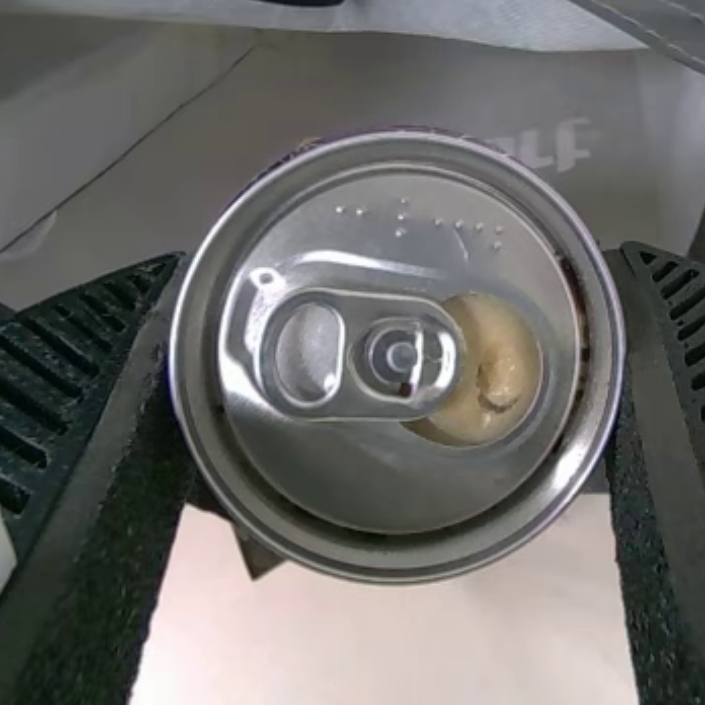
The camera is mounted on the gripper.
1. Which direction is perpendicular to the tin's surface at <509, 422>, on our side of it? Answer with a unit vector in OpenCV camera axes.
x=-0.12, y=0.01, z=-0.99
